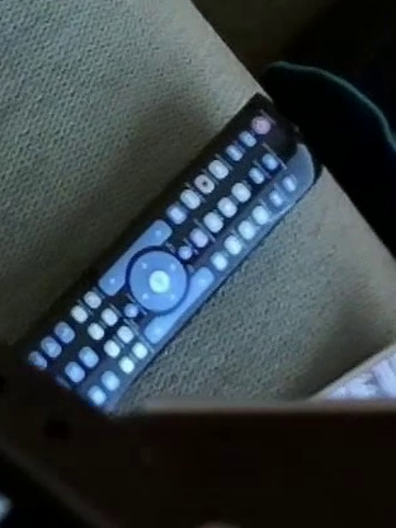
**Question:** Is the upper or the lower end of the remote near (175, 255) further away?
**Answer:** upper

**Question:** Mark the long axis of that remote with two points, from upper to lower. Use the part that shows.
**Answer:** (295, 123) and (54, 388)

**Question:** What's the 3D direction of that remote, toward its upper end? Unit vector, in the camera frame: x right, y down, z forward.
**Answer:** x=0.65, y=-0.72, z=0.24

